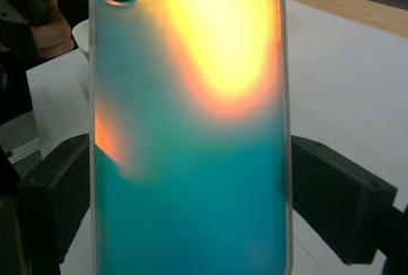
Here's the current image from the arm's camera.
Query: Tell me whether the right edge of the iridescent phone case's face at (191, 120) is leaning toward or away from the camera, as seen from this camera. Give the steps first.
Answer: Normal (right, down, forward): x=0.21, y=-0.07, z=-0.97
Result: Away.
